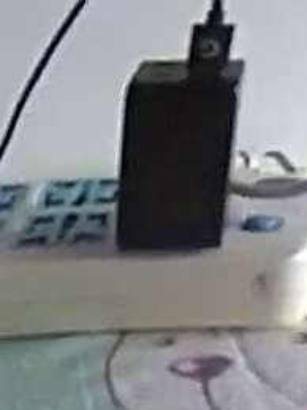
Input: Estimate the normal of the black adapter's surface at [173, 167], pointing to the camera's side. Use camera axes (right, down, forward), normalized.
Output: (-0.11, 0.37, -0.92)
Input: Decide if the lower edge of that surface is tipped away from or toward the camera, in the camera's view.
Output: Away from the camera.
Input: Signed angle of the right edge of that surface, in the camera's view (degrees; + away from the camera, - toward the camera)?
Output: -6
